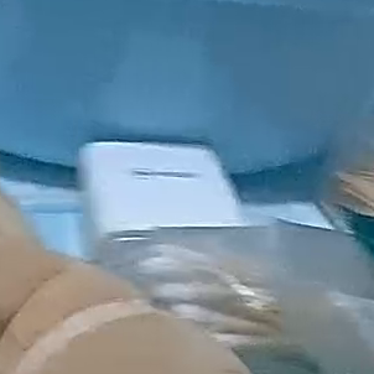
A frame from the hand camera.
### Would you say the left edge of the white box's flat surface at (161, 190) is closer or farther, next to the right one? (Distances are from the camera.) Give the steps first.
Normal (right, down, forward): (0.14, -0.84, -0.53)
Result: Closer

